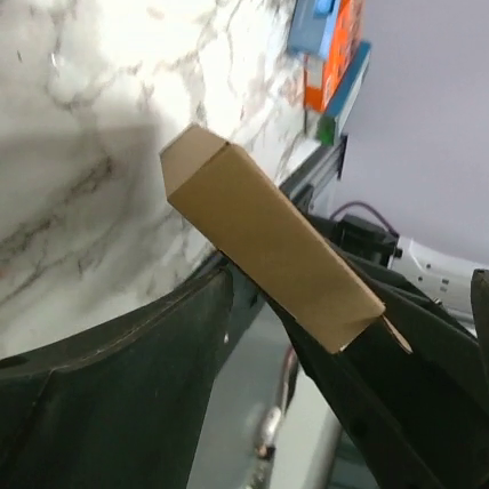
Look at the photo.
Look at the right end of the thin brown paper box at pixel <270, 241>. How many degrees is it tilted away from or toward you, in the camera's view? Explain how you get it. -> Ends: right <364, 333>; left <170, 142>
Axis, left to right (right, down, forward): [0.68, 0.66, 0.32]
Result: away by 22 degrees
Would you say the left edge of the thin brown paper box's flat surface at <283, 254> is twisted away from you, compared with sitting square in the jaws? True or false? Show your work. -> Normal (right, down, forward): [0.09, 0.35, -0.93]
Line between the fingertips: [0.96, 0.00, -0.27]
Result: false
